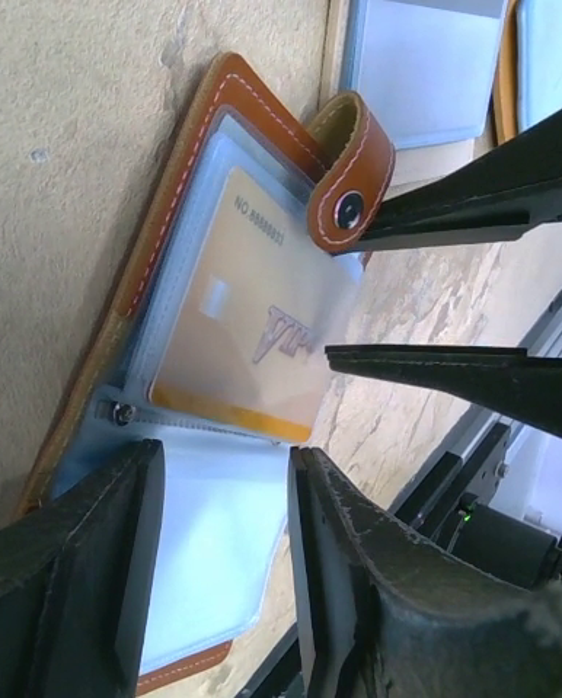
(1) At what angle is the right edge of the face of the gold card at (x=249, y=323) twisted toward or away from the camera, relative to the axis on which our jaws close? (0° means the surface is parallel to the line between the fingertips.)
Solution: 51 degrees away.
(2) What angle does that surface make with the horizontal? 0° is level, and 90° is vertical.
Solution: 1 degree.
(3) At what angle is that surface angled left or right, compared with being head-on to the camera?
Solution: 54 degrees right.
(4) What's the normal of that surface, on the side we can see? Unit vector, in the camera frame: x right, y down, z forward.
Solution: [0.80, 0.29, -0.52]
